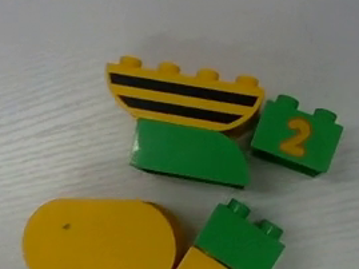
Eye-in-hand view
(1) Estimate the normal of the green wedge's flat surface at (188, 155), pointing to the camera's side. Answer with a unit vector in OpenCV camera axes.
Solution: x=-0.12, y=-0.13, z=-0.98
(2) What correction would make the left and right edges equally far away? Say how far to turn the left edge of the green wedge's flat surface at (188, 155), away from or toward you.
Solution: Turn it toward me by 6°
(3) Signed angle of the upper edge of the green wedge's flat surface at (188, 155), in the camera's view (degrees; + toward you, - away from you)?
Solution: -5
